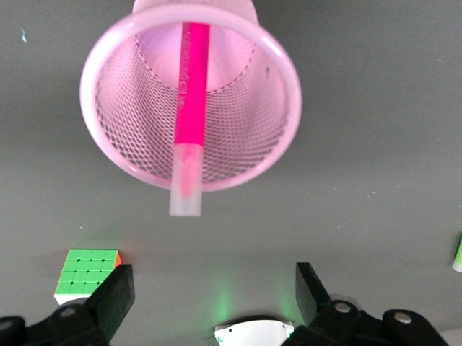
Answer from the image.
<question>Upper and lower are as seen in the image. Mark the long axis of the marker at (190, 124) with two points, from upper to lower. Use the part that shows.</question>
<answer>(197, 22) and (183, 216)</answer>
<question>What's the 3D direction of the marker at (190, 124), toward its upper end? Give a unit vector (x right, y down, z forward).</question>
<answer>x=0.05, y=-0.99, z=0.12</answer>
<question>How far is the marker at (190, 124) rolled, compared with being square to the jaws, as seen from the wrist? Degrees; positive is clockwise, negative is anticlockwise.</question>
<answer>4</answer>
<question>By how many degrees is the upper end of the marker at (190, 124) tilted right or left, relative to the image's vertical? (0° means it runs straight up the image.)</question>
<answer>Right by 4°</answer>
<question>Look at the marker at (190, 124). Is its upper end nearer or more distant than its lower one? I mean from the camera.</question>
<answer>More distant</answer>
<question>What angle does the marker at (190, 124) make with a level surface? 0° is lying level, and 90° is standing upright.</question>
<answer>52°</answer>
